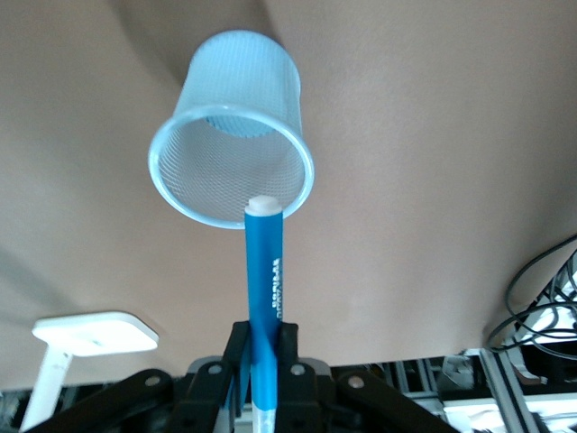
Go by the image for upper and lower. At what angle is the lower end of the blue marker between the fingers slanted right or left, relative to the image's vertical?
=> 0 degrees.
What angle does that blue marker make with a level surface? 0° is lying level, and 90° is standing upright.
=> 30 degrees.
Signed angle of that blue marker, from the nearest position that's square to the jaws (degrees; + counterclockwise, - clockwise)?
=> -3
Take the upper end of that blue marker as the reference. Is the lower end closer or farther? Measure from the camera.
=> Farther.
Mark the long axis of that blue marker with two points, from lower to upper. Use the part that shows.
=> column 263, row 432 and column 265, row 196
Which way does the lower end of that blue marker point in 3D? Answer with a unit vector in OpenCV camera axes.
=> x=-0.03, y=0.94, z=0.34
